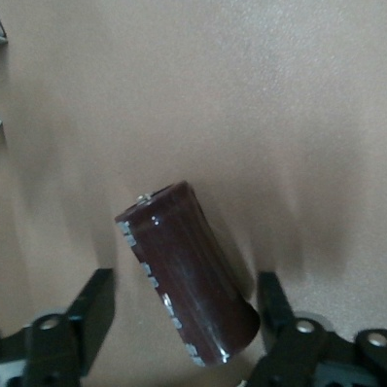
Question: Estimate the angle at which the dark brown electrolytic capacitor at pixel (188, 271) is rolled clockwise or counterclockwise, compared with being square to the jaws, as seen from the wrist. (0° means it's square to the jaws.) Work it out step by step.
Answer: Ends: upper (147, 193); lower (234, 357)
Axis, lower to upper (right, down, forward): [-0.46, -0.88, -0.08]
Fingers: [0.04, -0.18, 0.98]
Result: counterclockwise by 27 degrees

